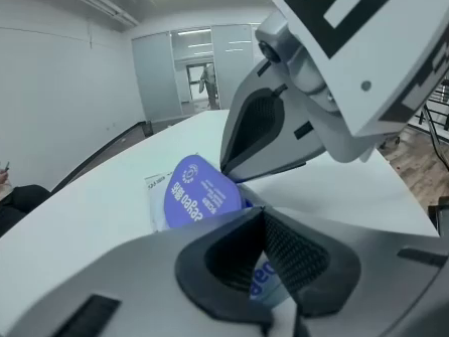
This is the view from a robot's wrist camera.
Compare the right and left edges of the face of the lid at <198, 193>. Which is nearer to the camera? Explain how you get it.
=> Normal (right, down, forward): [-0.58, -0.31, -0.75]
Result: right
